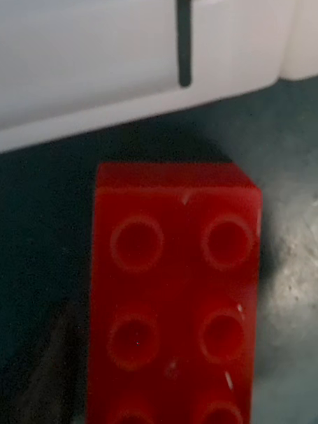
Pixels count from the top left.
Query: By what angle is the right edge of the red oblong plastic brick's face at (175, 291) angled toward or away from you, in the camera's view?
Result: 4 degrees away from me
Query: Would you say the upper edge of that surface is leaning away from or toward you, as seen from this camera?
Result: toward me
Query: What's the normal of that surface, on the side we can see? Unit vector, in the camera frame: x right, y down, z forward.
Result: x=0.02, y=0.33, z=-0.94
